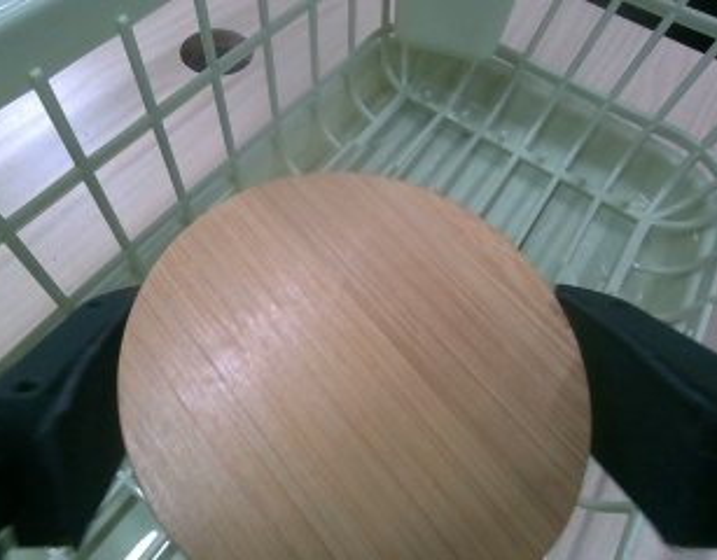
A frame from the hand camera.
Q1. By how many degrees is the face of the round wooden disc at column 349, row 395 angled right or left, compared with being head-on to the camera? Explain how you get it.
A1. Normal (right, down, forward): [0.12, -0.36, -0.93]
Result: right by 6 degrees

